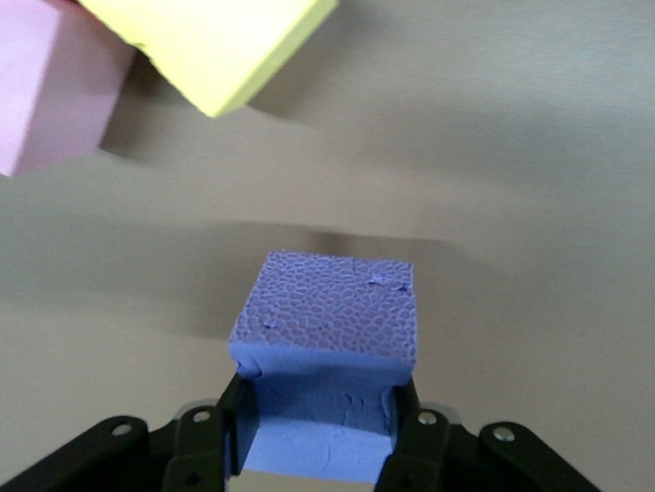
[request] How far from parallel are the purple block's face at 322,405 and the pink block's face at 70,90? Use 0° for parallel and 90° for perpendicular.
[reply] 88 degrees
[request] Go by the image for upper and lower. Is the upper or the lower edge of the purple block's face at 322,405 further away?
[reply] Lower
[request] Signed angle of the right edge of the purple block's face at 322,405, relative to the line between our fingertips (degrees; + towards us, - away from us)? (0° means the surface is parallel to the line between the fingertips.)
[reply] 5
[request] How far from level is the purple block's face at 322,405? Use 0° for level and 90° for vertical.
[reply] 9 degrees
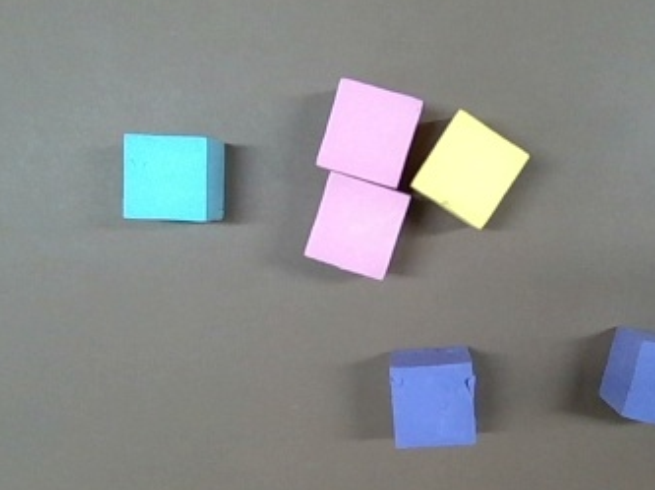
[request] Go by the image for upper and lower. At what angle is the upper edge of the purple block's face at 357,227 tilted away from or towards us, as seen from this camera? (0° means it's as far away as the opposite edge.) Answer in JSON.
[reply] {"direction": "towards", "degrees": 2}
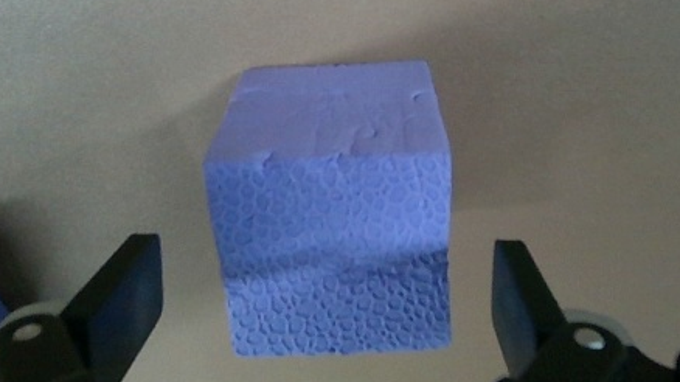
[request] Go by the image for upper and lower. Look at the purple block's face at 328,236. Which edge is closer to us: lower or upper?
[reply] Upper
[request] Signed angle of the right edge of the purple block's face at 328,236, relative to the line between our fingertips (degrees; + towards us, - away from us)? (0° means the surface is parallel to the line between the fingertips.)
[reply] -1
